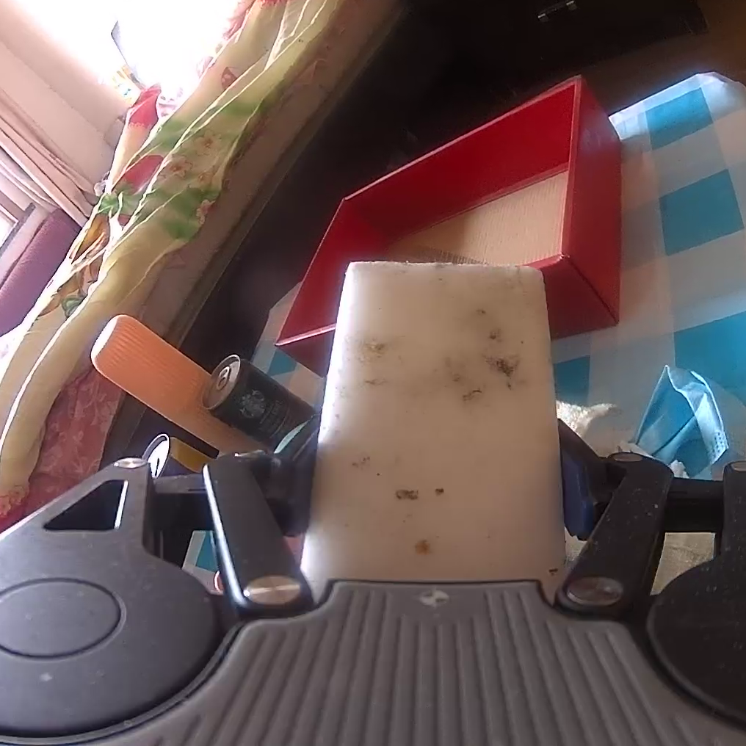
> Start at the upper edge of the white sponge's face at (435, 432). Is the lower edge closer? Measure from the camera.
yes
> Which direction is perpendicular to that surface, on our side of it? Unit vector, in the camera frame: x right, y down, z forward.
x=-0.10, y=-0.52, z=-0.85
